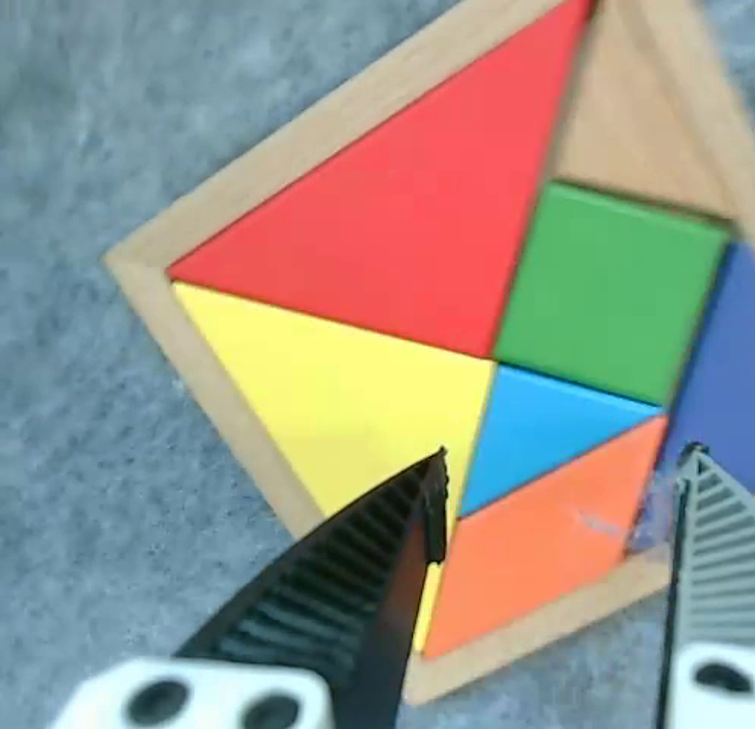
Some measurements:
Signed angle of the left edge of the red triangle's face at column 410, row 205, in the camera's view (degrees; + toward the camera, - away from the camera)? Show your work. Normal (right, down, forward): [-0.27, 0.19, -0.94]
Result: -13
